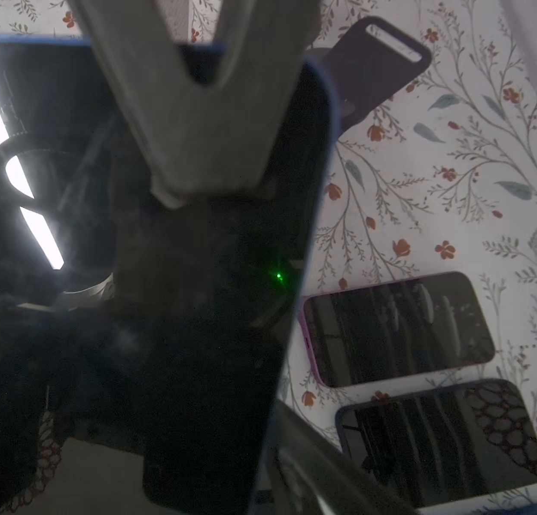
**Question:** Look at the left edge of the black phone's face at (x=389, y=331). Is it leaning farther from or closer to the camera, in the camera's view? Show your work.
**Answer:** Normal (right, down, forward): [0.42, -0.17, -0.89]
Result: closer

